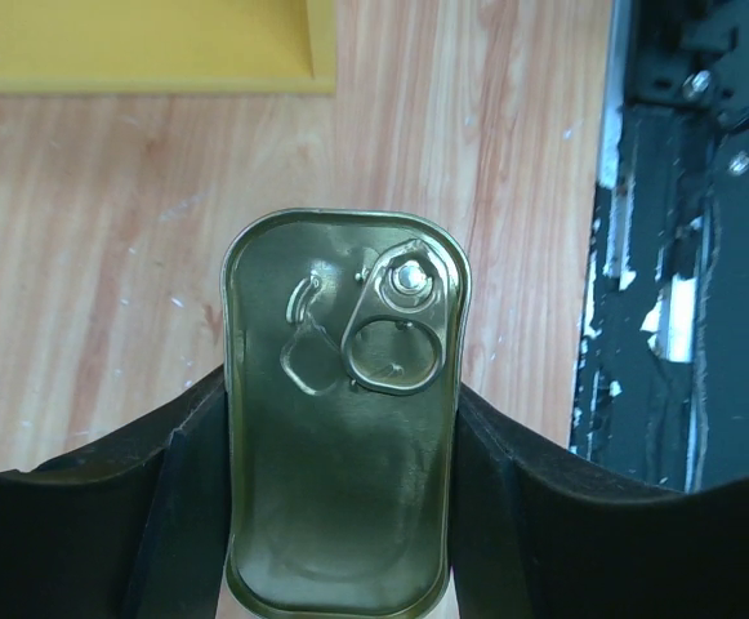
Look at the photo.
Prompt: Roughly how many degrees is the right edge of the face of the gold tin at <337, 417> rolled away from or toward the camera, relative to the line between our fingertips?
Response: 0°

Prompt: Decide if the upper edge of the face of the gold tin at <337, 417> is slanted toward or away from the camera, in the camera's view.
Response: toward

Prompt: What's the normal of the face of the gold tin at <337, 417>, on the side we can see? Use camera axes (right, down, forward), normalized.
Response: (0.04, 0.10, -0.99)

